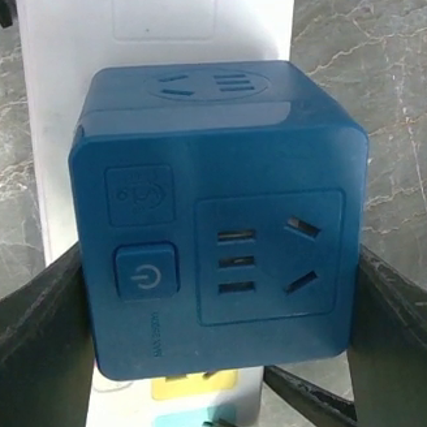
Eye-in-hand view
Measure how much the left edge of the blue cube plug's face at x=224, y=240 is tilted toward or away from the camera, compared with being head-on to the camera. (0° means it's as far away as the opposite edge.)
8 deg toward the camera
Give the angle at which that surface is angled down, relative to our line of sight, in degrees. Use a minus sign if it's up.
28
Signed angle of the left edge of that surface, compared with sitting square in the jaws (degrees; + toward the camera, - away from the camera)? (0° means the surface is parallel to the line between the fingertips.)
8
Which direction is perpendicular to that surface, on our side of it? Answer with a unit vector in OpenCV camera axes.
[0.11, 0.42, -0.90]
